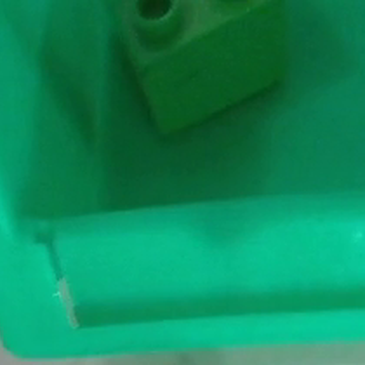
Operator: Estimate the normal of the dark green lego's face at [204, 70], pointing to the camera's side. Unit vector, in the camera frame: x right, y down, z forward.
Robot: (0.31, 0.73, -0.61)
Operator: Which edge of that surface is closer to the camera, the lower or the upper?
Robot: Upper
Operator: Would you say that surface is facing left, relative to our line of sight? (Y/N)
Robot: N
